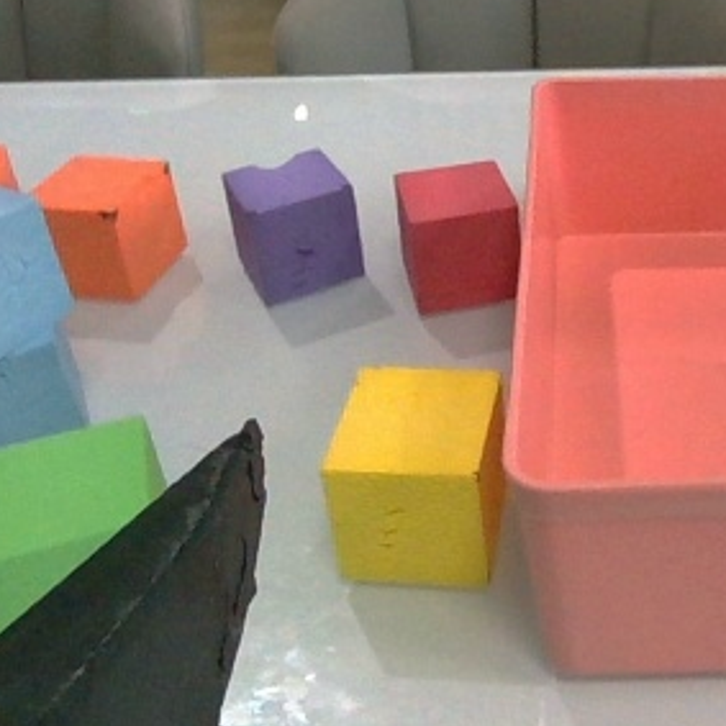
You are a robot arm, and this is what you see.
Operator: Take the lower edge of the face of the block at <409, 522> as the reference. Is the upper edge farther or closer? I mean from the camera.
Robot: Closer
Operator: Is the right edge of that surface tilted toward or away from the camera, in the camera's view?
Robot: Toward the camera
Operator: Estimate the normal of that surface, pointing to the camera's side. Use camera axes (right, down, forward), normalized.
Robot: [-0.26, 0.62, -0.74]
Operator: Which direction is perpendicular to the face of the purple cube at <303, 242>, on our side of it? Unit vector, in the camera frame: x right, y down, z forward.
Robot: [0.33, 0.56, -0.76]
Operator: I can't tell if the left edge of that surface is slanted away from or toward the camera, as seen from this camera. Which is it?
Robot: Toward the camera
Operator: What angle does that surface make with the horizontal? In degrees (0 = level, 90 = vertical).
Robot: 89°
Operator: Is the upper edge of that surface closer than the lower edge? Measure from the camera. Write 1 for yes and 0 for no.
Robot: 1
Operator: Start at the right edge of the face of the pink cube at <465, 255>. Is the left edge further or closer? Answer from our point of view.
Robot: Closer
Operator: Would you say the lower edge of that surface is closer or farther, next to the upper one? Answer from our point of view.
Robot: Farther
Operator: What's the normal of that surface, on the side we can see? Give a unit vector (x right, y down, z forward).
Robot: [0.08, 0.62, -0.78]
